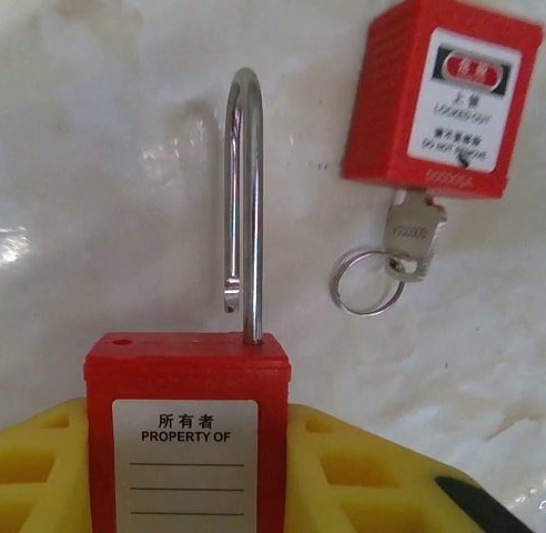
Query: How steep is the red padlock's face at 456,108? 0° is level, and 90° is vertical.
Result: 1 deg
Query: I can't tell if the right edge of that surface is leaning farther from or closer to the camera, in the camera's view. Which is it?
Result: farther
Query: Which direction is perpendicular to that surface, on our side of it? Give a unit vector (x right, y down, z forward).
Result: (0.38, 0.17, -0.91)
